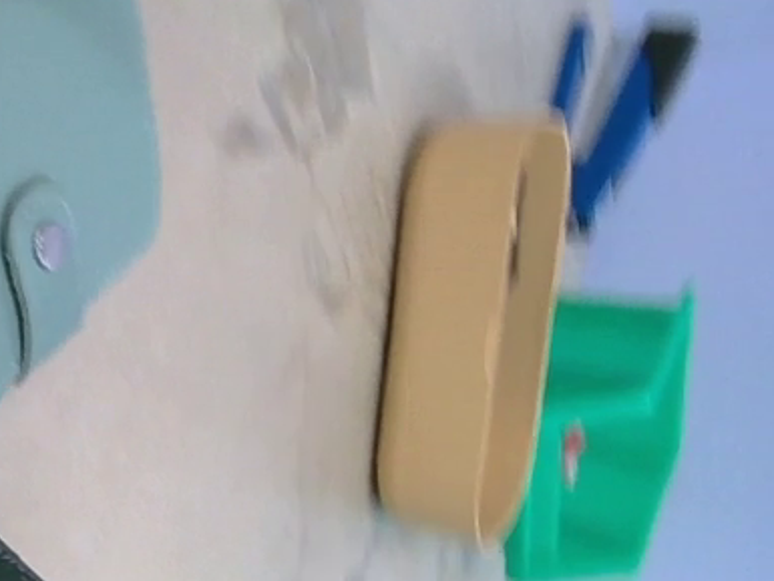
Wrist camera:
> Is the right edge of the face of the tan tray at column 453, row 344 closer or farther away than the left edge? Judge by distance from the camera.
closer
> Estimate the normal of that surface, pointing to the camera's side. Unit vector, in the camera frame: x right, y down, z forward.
x=-0.37, y=0.07, z=-0.93
